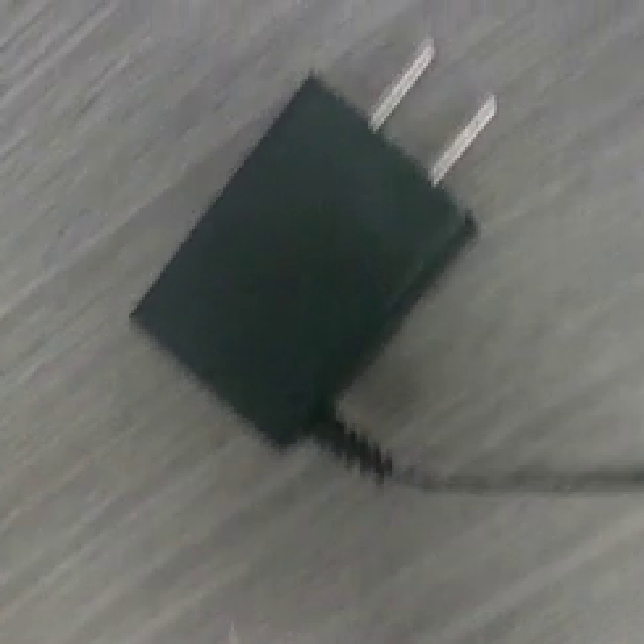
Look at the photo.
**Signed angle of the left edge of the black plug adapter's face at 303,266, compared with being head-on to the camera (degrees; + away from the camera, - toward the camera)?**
10

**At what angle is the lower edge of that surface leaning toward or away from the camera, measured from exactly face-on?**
toward the camera by 3 degrees

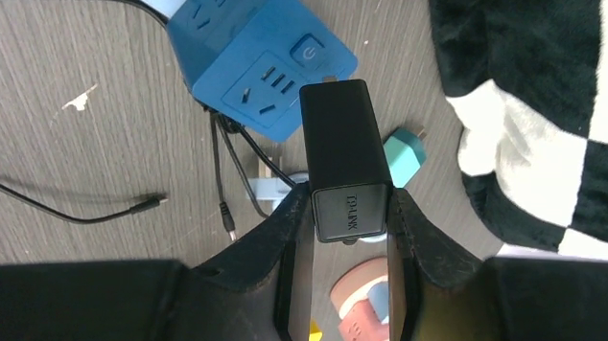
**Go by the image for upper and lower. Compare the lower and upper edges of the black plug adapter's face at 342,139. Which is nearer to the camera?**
the lower edge

